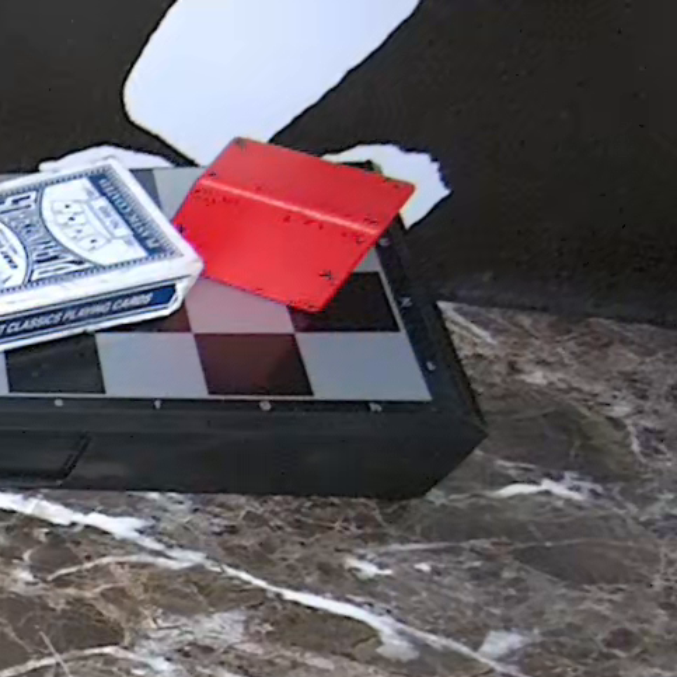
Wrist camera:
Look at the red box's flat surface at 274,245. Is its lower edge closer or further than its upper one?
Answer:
further
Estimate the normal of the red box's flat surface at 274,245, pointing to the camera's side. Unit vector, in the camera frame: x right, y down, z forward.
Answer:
x=-0.15, y=0.38, z=-0.91
